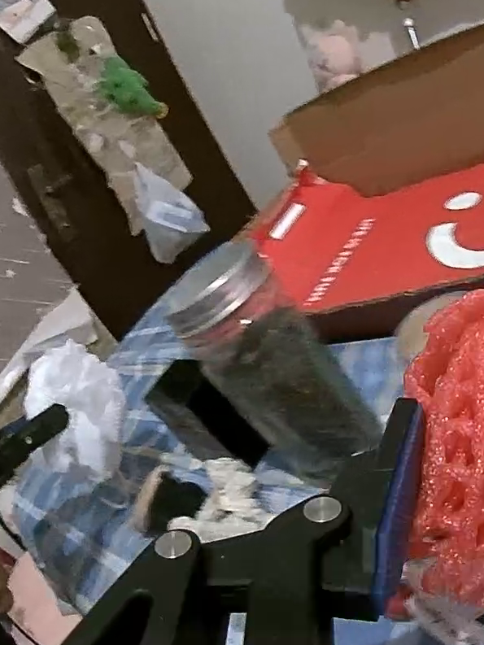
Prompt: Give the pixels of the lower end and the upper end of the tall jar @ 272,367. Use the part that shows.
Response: 356,463 and 195,265

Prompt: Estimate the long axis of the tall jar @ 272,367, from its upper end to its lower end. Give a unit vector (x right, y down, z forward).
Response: x=0.58, y=0.74, z=0.34

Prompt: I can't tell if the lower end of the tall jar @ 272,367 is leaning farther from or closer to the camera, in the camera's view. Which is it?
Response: farther

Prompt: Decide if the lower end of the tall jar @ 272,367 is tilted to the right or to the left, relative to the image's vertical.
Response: right

